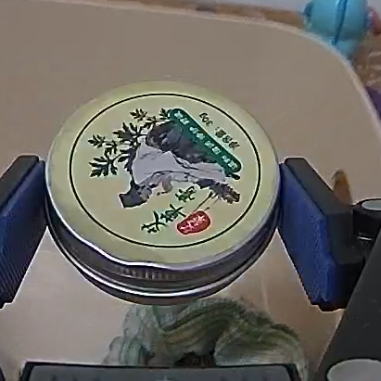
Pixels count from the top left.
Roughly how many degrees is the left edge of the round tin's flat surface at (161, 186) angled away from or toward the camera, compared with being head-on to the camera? 1 deg toward the camera
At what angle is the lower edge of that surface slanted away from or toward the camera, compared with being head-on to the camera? 32 deg toward the camera
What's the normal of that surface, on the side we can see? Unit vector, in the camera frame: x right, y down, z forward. x=0.05, y=-0.53, z=-0.85
